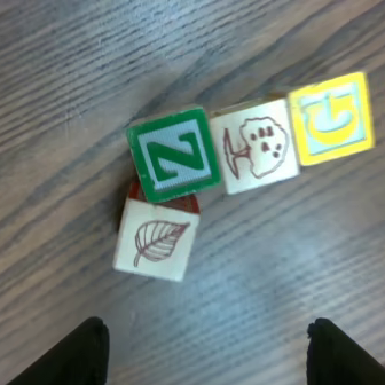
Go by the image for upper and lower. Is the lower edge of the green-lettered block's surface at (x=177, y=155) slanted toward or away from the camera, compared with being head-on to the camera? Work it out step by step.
Normal (right, down, forward): [0.05, 0.24, -0.97]
Result: Away from the camera
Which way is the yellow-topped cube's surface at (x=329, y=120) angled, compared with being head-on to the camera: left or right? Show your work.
Normal (right, down, forward): [0.08, 0.22, -0.97]
Result: Right
